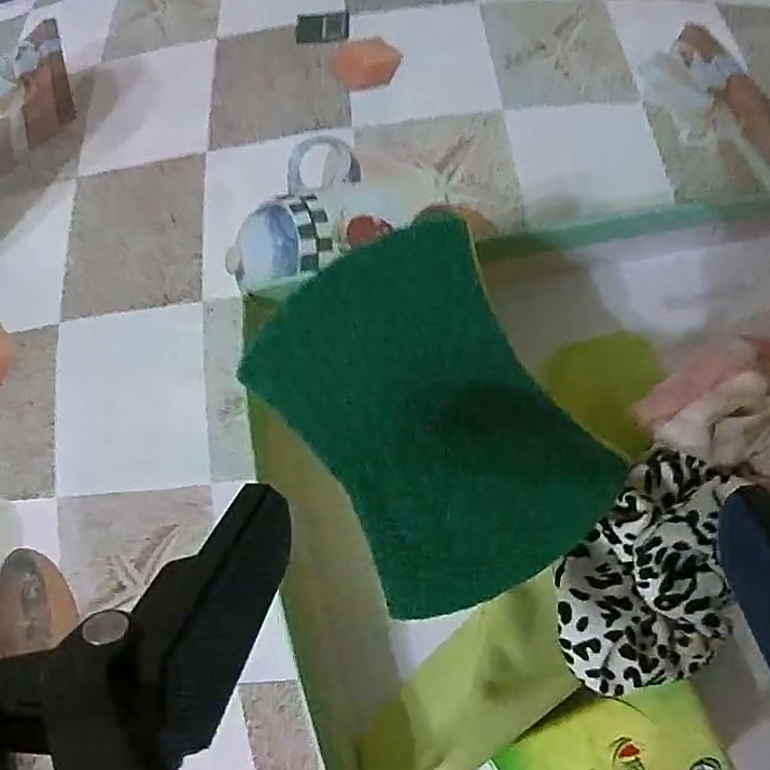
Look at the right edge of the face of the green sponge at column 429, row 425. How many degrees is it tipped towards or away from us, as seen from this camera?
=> 8 degrees towards.
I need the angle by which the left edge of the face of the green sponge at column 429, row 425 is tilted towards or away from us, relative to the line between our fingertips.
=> 3 degrees away.
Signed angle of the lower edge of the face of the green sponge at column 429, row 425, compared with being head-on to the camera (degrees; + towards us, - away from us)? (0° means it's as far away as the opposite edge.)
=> -5
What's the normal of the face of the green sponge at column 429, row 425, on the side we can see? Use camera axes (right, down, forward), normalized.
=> (-0.20, 0.02, -0.98)
